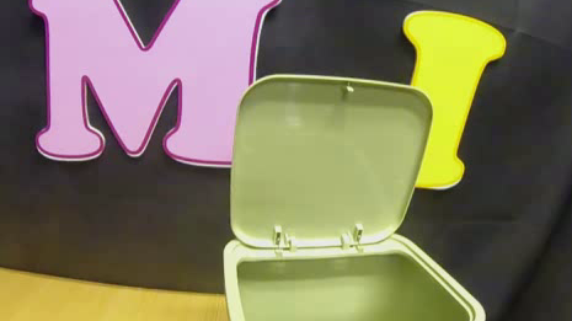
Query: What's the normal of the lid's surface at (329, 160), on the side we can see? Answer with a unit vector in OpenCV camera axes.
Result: (0.19, 0.42, -0.89)
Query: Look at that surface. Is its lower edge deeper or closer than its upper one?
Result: deeper
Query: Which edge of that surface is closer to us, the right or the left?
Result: left
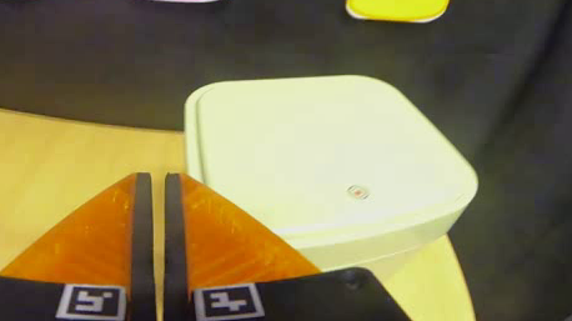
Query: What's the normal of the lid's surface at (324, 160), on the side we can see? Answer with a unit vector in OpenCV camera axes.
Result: (0.14, -0.74, -0.66)
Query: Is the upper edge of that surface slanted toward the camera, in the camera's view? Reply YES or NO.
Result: NO
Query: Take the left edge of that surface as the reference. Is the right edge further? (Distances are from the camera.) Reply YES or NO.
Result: YES
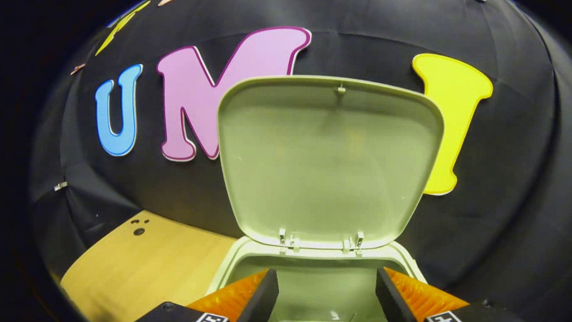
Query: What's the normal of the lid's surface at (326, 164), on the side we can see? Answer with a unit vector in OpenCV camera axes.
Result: (-0.13, 0.43, -0.89)
